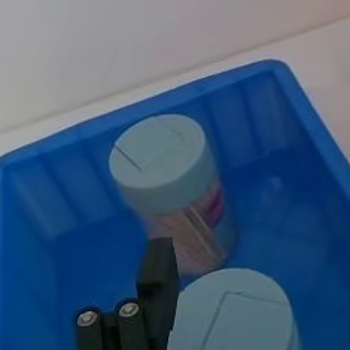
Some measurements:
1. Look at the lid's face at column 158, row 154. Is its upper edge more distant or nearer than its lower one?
More distant.
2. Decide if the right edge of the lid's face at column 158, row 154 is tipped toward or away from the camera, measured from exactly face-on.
Toward the camera.
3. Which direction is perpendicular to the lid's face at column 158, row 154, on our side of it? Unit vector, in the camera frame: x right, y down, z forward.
x=-0.26, y=-0.63, z=-0.73
